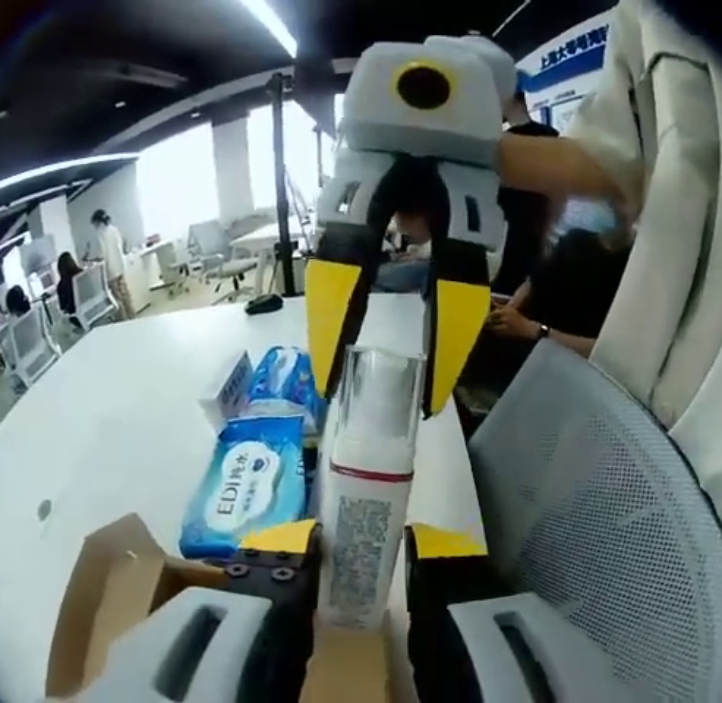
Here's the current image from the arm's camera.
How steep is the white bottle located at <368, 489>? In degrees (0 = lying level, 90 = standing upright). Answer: 53 deg.
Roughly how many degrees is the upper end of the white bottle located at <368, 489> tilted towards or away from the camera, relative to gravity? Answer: Away from the camera by 36 deg.
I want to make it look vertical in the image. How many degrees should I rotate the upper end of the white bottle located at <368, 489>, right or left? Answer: Turn it left by 7 deg.
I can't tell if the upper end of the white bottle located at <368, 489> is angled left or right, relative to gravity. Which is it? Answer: Right.
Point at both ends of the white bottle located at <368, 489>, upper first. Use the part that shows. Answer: <384, 350> and <350, 626>
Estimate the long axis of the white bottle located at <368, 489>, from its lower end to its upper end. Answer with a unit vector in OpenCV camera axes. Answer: (0.11, -0.99, 0.09)
